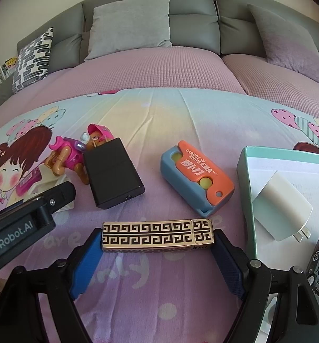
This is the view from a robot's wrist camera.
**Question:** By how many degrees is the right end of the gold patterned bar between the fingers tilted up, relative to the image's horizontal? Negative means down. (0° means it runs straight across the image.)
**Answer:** 2

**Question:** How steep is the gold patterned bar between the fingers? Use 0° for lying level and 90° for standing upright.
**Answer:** 6 deg

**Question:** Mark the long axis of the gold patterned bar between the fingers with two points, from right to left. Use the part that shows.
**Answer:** (213, 232) and (102, 237)

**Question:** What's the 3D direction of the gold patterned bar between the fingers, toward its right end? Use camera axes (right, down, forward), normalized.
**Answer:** [1.00, -0.04, 0.01]

